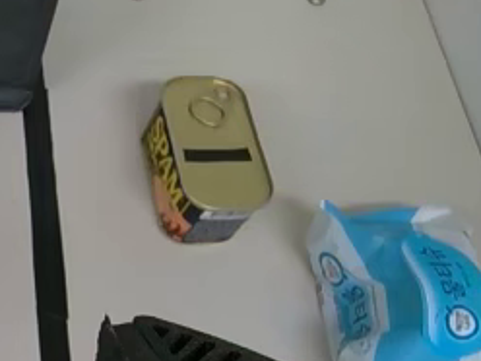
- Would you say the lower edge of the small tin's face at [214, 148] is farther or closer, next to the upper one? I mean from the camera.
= closer
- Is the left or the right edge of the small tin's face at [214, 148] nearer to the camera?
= left
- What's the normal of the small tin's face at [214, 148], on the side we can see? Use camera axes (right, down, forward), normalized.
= x=0.35, y=-0.54, z=-0.77
